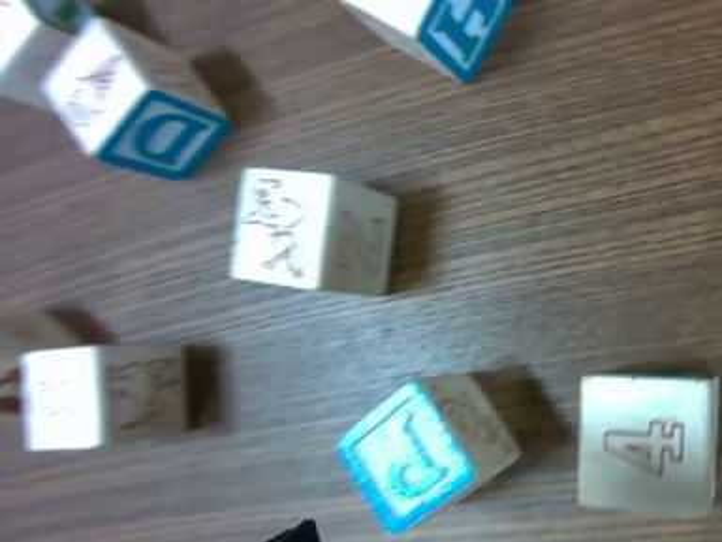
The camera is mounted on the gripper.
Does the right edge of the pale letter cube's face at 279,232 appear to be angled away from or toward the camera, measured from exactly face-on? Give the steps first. Normal (right, down, forward): x=-0.62, y=-0.11, z=-0.78
Result: Toward.
